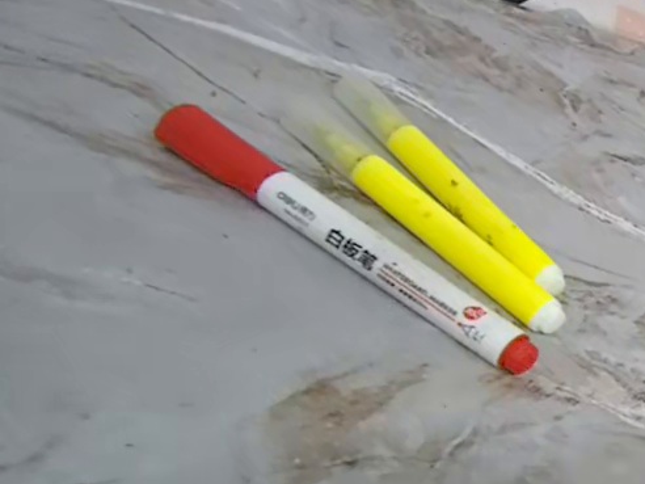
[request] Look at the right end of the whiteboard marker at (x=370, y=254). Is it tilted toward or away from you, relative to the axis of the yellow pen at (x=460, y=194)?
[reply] away from me
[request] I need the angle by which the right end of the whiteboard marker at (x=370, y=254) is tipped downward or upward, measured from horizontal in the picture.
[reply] downward by 34 degrees
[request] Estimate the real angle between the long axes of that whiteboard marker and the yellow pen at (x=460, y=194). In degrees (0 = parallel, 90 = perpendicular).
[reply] 16 degrees
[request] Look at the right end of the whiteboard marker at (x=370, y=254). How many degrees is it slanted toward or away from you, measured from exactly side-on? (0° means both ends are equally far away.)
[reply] toward me by 29 degrees
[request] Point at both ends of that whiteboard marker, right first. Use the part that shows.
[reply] (x=532, y=366) and (x=165, y=113)
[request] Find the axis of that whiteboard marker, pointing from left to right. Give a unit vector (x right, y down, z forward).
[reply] (0.67, 0.55, -0.50)
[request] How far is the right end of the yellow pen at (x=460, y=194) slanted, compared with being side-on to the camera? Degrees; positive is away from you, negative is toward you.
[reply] -42
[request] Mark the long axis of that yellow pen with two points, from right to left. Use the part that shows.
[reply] (x=562, y=292) and (x=342, y=80)
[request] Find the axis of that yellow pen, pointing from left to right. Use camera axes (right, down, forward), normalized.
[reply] (0.46, 0.57, -0.68)
